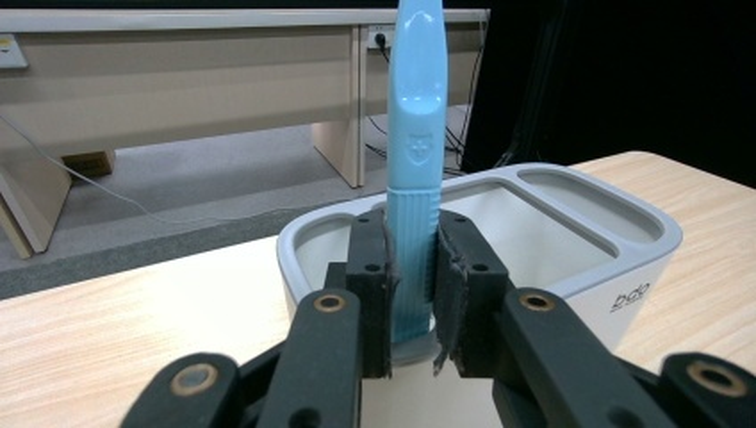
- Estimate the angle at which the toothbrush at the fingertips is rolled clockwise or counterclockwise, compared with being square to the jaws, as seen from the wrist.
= 0°
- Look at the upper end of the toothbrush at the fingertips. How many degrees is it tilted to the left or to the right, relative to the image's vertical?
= 2° right
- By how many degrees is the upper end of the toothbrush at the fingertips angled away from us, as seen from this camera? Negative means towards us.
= -13
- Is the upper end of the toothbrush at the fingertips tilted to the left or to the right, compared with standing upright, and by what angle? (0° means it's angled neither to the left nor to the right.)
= 3° left
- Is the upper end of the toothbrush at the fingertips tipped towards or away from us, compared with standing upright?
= away
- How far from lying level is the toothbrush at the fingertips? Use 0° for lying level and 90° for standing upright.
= 75°
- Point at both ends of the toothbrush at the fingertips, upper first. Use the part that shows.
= [422, 0] and [411, 342]
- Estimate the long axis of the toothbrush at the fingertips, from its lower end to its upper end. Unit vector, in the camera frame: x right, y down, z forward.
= [0.00, -0.96, -0.28]
